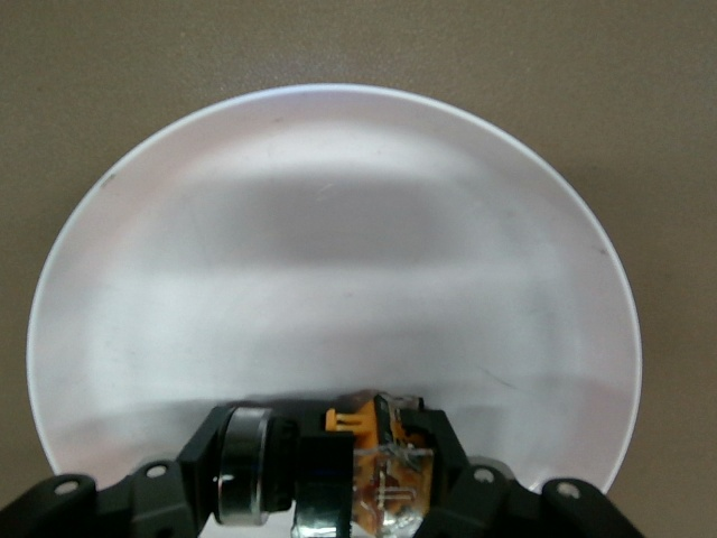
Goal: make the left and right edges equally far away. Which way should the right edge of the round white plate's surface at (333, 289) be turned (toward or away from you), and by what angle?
turn it 4 deg away from me

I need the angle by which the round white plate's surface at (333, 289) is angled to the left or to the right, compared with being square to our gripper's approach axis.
0 deg

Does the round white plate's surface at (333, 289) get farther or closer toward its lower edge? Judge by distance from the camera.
farther

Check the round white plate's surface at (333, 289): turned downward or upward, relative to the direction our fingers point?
down

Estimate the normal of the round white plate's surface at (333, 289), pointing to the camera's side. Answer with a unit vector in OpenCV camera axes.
[0.00, 0.26, -0.97]

